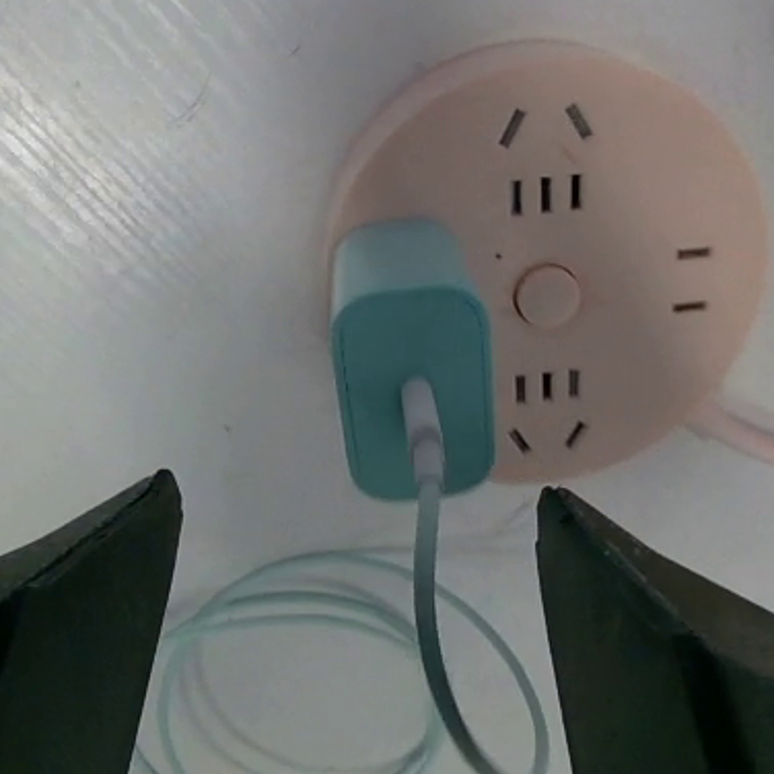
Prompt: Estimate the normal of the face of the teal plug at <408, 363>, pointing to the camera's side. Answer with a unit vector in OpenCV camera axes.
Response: x=0.08, y=0.43, z=-0.90

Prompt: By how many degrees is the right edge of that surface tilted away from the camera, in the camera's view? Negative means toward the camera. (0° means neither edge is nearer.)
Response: 7

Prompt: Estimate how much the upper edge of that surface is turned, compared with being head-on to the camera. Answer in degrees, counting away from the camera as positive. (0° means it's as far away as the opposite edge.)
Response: -24

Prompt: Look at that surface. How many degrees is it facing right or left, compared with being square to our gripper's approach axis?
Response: 6° right

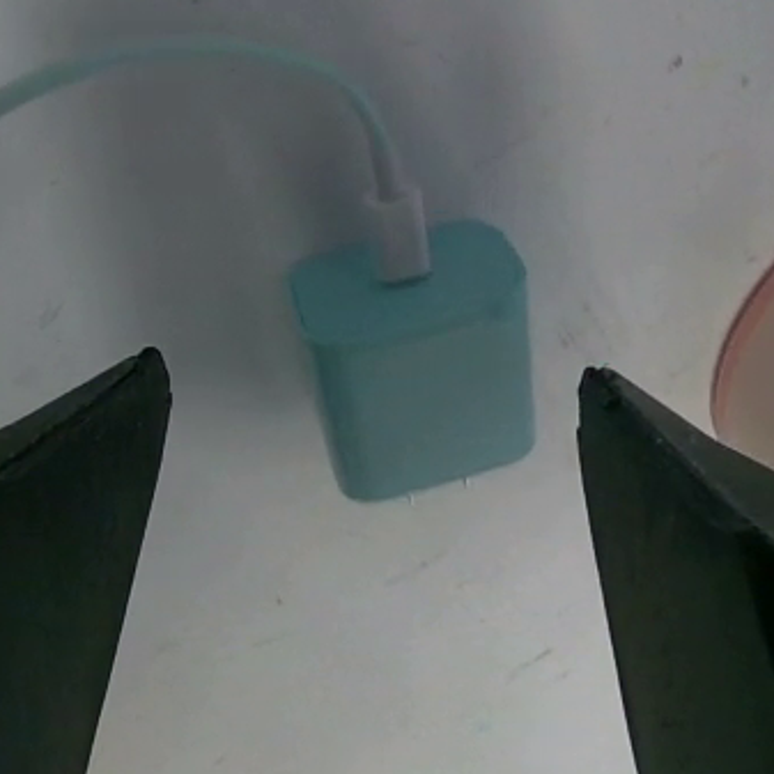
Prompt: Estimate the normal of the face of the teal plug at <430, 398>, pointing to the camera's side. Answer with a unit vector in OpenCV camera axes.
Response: x=0.21, y=0.63, z=-0.75

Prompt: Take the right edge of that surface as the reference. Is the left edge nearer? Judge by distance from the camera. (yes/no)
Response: yes

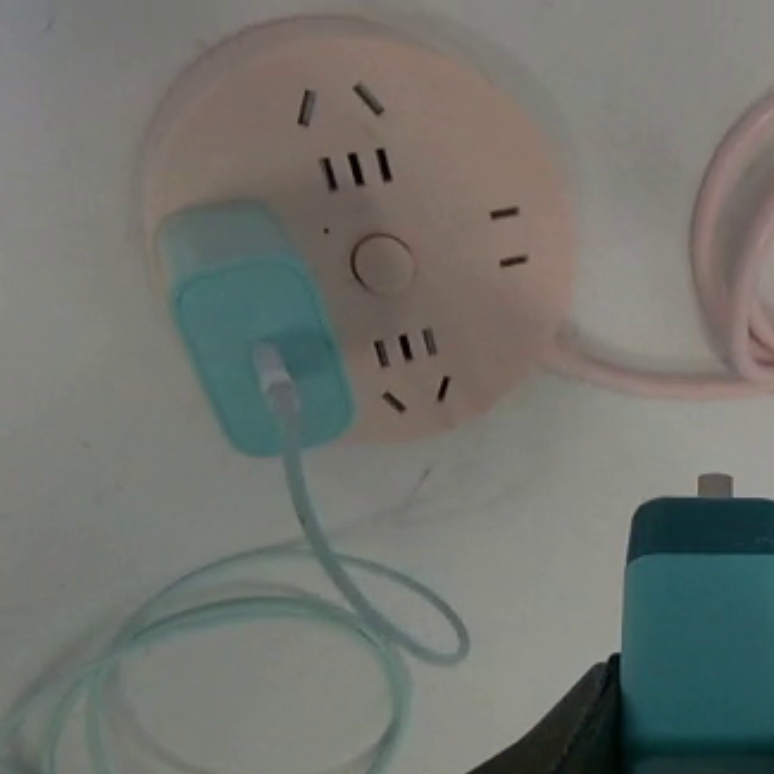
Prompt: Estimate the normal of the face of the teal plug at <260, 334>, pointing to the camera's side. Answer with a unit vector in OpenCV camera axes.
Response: x=0.20, y=0.35, z=-0.92

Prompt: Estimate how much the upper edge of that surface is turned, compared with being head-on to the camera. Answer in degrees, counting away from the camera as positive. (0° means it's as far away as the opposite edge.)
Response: -18

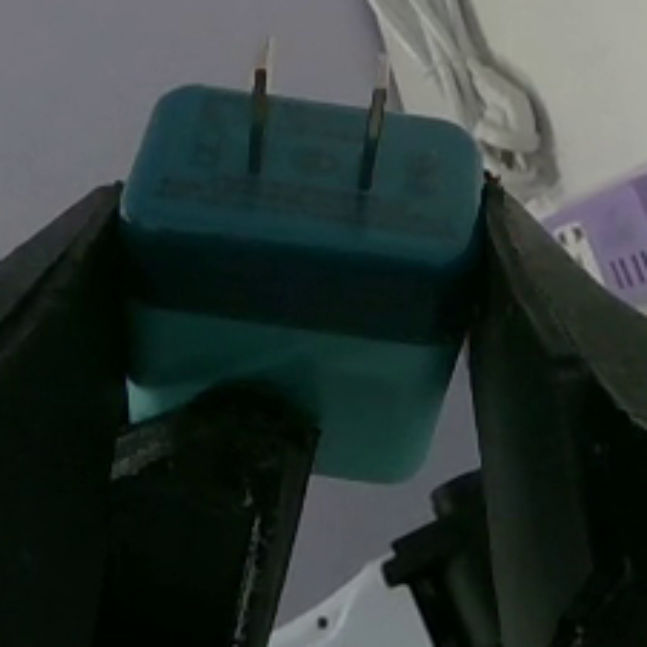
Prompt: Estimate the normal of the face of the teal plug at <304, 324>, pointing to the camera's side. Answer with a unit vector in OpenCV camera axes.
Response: x=-0.07, y=0.75, z=-0.66

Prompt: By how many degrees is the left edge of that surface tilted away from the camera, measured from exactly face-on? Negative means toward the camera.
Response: 7

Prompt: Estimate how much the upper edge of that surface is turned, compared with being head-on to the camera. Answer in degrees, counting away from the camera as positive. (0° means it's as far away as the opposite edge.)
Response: -49

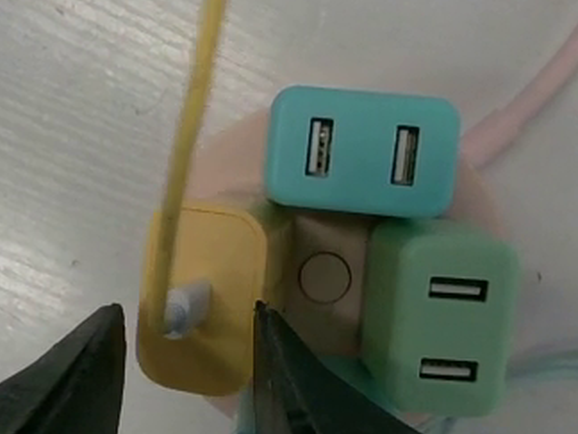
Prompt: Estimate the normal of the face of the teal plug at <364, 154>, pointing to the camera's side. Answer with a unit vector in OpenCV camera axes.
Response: x=0.03, y=0.05, z=-1.00

